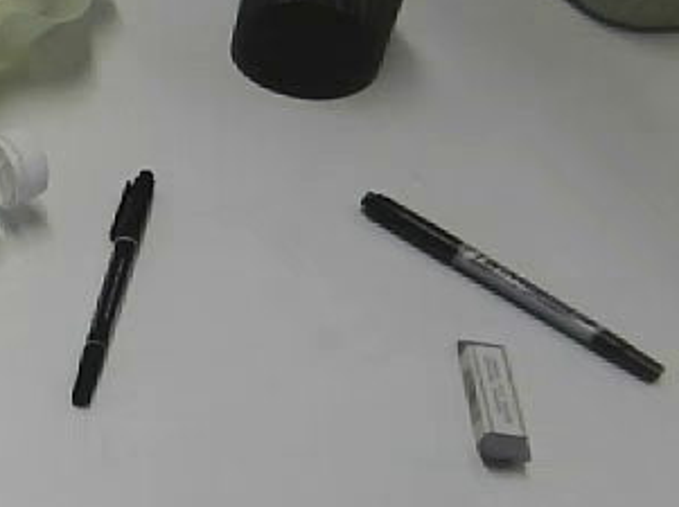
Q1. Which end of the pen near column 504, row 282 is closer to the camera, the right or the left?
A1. the right end

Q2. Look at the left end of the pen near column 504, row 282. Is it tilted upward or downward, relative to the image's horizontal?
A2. upward

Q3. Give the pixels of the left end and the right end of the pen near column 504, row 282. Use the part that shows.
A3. column 363, row 197 and column 659, row 375

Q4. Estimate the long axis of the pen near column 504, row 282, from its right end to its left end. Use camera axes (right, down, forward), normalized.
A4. x=-0.79, y=-0.54, z=0.28

